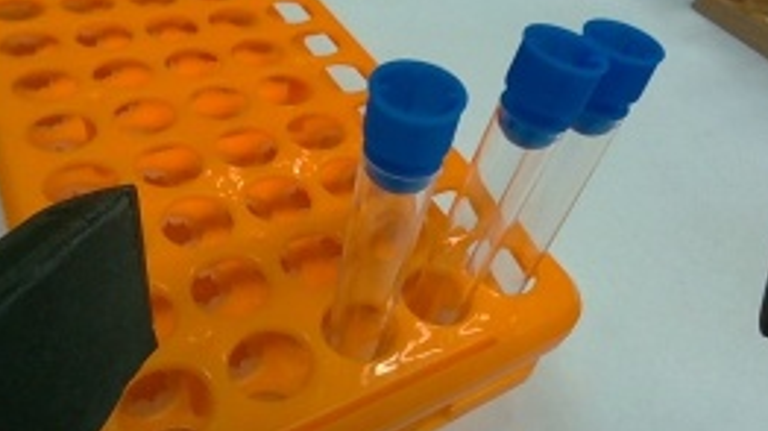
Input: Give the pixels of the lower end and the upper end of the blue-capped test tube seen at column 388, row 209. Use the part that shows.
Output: column 349, row 357 and column 426, row 63
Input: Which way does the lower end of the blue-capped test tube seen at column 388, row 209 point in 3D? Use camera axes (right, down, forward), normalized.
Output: (-0.17, 0.66, 0.73)
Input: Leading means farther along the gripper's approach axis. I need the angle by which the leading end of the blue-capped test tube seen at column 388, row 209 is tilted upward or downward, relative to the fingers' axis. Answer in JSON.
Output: {"direction": "down", "degrees": 63}
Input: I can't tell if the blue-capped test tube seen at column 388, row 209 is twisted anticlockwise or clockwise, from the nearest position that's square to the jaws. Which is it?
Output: Clockwise.
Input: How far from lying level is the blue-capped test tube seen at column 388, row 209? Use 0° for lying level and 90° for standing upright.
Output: 88 degrees.
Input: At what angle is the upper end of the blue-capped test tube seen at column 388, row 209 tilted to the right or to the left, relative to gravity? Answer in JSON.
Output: {"direction": "none", "degrees": 0}
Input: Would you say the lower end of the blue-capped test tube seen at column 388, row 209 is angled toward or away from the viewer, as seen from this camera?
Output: Away.
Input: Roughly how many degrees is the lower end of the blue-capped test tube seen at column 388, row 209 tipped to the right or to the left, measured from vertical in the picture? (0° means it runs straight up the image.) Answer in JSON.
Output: {"direction": "left", "degrees": 15}
